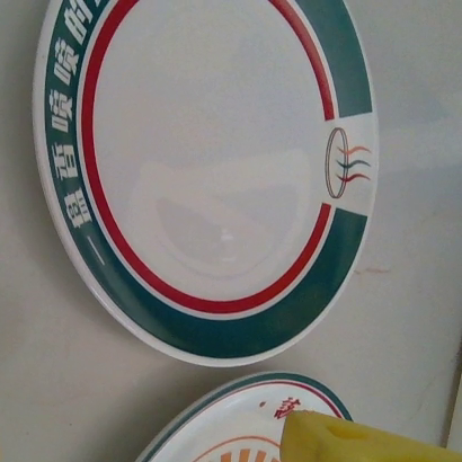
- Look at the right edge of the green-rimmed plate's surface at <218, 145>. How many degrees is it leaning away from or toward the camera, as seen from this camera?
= Away by 42°
